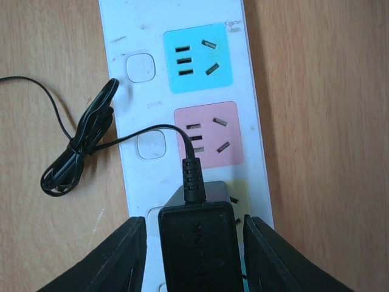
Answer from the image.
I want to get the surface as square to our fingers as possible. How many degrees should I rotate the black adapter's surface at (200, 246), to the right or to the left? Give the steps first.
Normal (right, down, forward): (-0.05, 0.01, -1.00)
Fingers: (0.00, -0.44, 0.90)
Result: Turn it right by 3 degrees
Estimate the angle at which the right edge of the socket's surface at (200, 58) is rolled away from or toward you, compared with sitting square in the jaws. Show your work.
Normal (right, down, forward): (-0.01, 0.02, -1.00)
Line between the fingertips: (1.00, 0.00, 0.00)
Result: Toward by 1 degree
